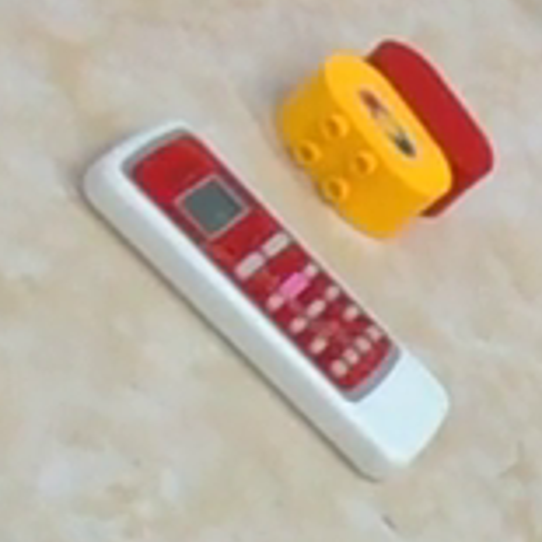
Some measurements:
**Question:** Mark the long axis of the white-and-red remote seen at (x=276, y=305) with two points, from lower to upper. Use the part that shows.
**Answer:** (x=417, y=451) and (x=120, y=144)

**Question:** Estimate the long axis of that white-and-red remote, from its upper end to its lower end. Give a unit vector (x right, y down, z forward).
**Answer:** x=0.67, y=0.74, z=-0.04

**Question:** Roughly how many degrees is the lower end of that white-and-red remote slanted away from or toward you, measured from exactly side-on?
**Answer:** 2 degrees toward me.

